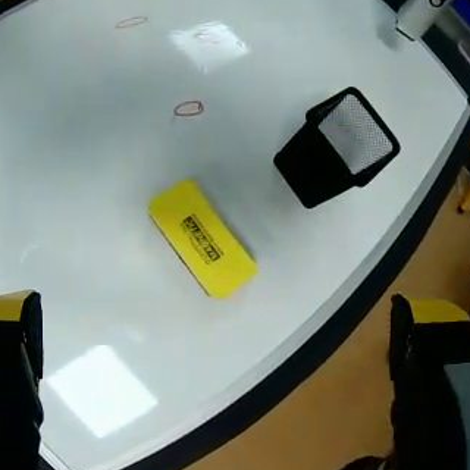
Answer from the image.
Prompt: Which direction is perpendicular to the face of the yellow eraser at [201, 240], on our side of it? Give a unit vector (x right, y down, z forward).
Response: x=0.22, y=-0.15, z=-0.96

